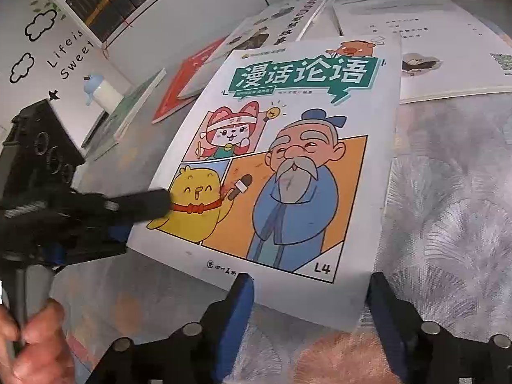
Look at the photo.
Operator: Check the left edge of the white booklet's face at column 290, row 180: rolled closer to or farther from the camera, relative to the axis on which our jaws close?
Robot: farther
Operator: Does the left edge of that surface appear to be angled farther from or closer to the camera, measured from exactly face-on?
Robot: farther
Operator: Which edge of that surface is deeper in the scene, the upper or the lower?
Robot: upper
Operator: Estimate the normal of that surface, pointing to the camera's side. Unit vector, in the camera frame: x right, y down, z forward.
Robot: [-0.41, -0.41, -0.81]
